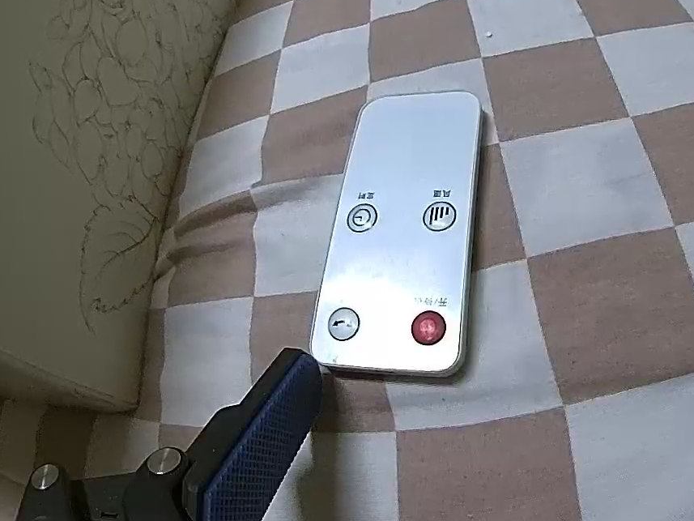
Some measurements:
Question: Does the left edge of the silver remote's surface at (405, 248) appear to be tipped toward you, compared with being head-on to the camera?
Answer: no

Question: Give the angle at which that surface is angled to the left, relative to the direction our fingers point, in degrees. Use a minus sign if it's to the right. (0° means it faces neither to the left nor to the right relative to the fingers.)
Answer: 5

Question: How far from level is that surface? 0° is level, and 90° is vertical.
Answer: 1 degree

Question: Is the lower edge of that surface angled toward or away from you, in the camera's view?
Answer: toward

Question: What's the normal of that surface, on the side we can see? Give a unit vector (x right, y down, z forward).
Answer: (-0.38, -0.42, -0.82)

